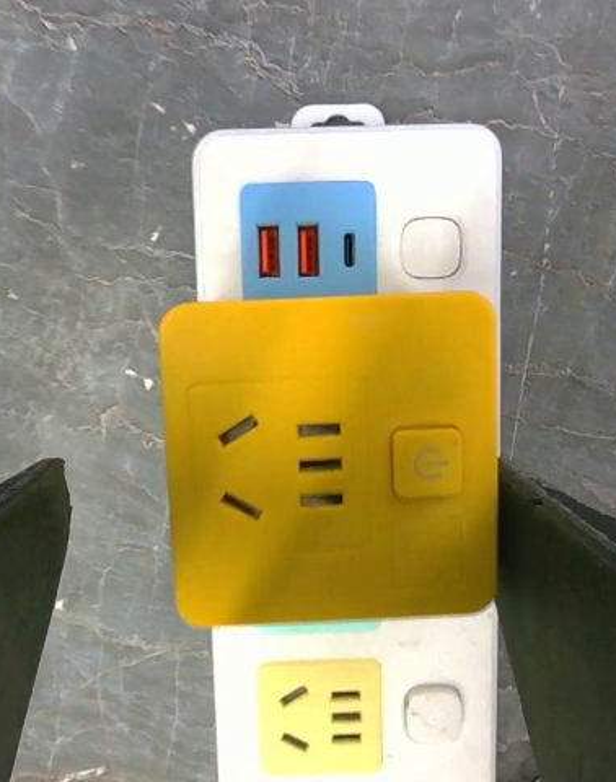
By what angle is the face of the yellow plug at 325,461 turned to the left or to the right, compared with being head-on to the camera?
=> to the right by 4 degrees
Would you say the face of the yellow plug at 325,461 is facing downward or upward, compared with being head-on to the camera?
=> downward
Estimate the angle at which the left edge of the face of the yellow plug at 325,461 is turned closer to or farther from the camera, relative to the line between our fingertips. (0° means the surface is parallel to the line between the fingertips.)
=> 0 degrees
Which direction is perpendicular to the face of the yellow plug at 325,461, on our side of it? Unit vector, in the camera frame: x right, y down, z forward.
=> x=0.04, y=0.12, z=-0.99
